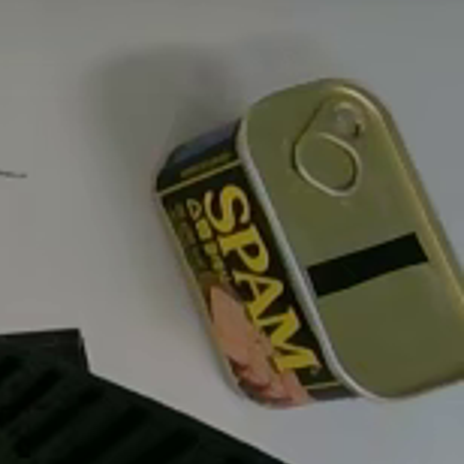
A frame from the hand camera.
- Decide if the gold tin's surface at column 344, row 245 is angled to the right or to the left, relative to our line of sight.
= To the right
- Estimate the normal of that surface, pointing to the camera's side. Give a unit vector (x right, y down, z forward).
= x=0.53, y=-0.16, z=-0.84
